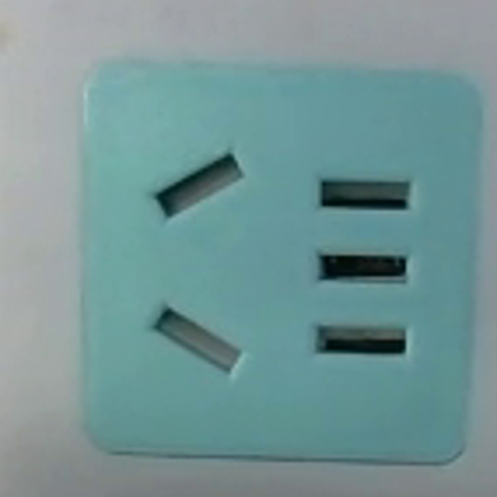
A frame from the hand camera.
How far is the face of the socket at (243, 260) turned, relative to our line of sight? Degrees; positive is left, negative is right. 8
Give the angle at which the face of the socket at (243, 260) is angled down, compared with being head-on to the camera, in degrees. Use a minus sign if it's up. 3
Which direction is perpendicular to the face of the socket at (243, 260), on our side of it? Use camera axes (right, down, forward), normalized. x=-0.13, y=0.05, z=-0.99
